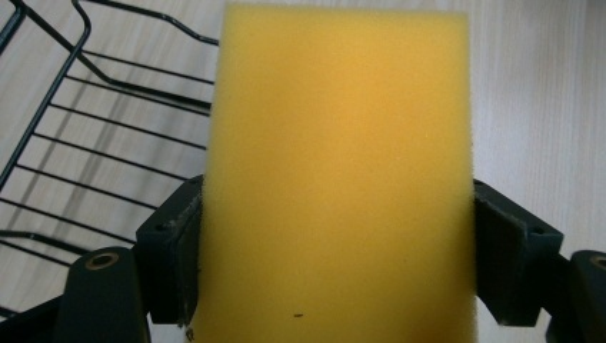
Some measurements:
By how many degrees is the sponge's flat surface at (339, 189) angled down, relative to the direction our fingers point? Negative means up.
-24
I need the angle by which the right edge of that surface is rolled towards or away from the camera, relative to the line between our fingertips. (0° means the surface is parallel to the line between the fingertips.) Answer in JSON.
{"direction": "none", "degrees": 0}
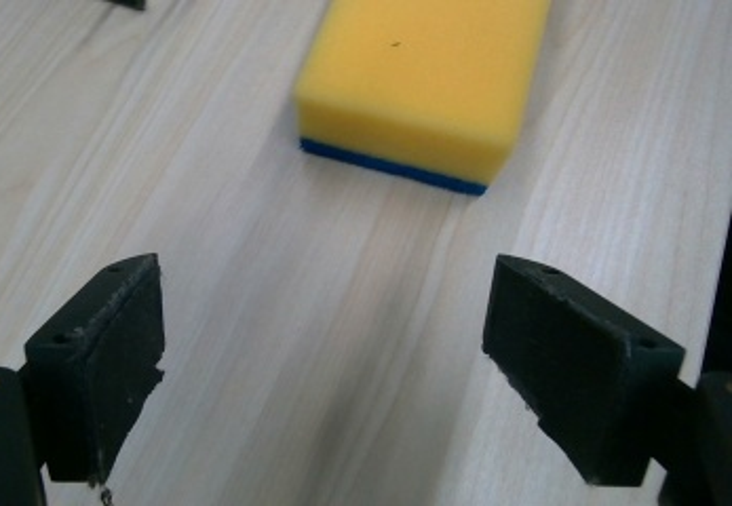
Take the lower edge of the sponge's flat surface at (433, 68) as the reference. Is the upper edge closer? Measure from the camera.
no
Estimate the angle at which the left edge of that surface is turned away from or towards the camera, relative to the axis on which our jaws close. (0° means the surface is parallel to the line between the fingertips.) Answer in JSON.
{"direction": "away", "degrees": 5}
